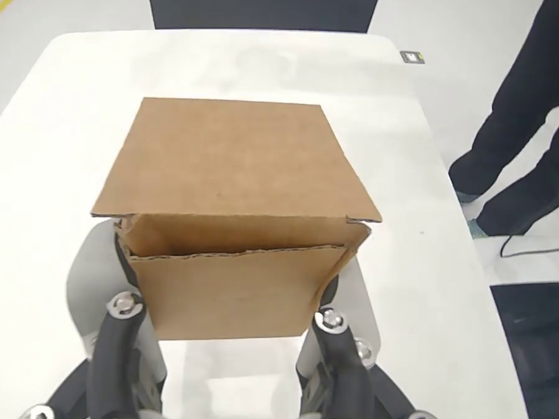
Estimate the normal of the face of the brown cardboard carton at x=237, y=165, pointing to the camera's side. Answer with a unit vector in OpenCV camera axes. x=0.14, y=-0.73, z=-0.67
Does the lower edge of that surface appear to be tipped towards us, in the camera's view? yes
